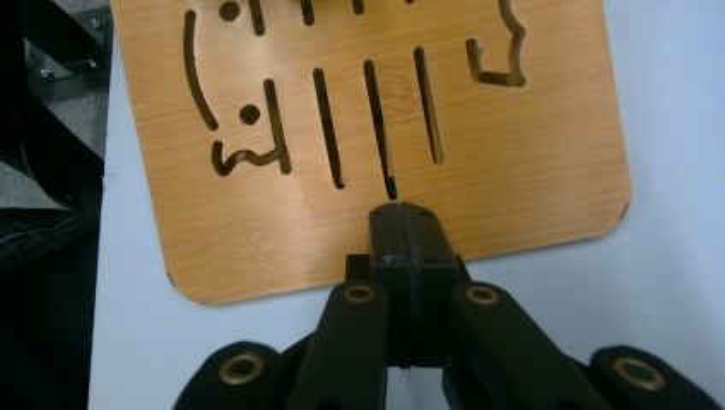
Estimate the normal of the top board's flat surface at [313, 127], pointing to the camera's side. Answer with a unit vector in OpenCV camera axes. [-0.07, -0.10, -0.99]
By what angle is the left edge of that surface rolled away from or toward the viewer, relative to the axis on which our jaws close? 5 degrees away from the viewer
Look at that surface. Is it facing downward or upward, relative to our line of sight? upward
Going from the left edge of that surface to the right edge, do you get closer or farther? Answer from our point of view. closer
